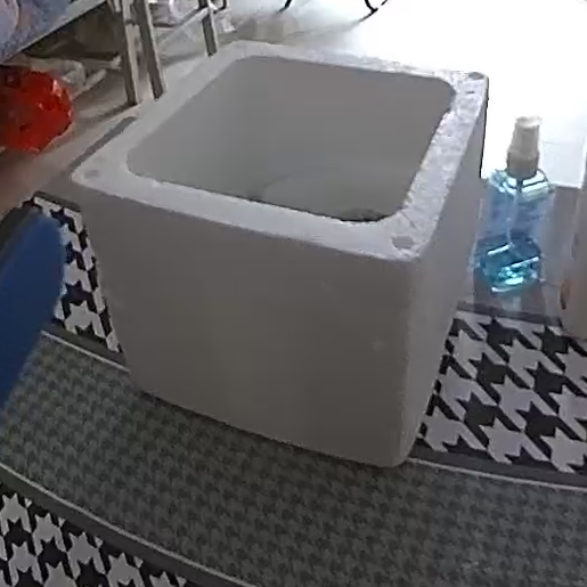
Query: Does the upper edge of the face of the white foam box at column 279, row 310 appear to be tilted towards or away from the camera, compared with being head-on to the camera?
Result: towards the camera
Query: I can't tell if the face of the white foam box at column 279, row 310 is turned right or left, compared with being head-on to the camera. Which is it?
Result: left
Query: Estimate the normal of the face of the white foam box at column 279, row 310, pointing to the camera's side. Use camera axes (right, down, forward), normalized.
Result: [-0.38, 0.66, -0.65]
